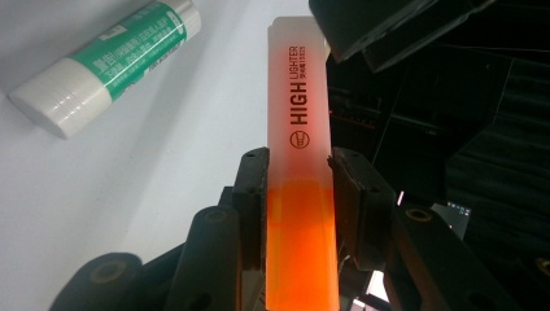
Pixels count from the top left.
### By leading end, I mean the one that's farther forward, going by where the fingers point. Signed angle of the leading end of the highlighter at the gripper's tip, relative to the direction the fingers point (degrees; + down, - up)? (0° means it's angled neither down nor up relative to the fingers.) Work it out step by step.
Ends: upper (291, 16); lower (305, 310)
Axis, lower to upper (right, down, forward): (-0.02, -0.97, 0.25)
Fingers: (-0.01, -0.31, 0.95)
Result: -57

